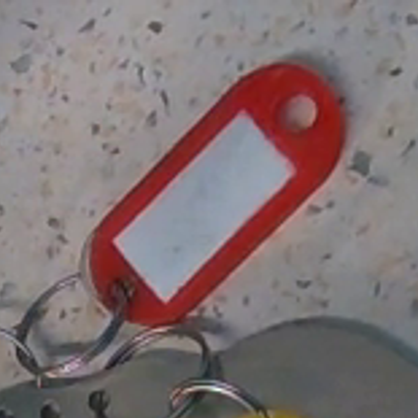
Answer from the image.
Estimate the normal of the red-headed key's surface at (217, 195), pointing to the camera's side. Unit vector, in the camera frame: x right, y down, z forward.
[-0.26, -0.25, -0.93]
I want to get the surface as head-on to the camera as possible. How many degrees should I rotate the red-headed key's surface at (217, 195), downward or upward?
turn it 16 degrees down
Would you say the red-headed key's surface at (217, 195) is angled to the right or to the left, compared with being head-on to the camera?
left
